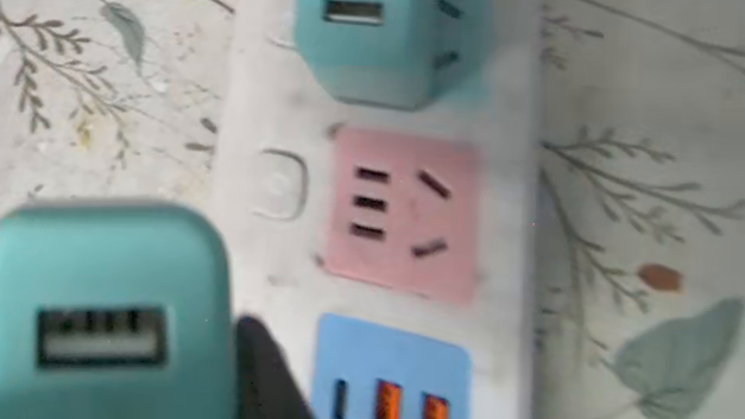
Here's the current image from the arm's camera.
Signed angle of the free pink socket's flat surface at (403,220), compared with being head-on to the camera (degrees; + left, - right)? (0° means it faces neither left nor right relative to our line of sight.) 6
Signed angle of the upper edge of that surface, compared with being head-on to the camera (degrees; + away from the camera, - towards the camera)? 3
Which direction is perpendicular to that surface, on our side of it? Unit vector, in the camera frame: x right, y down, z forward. x=-0.13, y=-0.07, z=-0.99
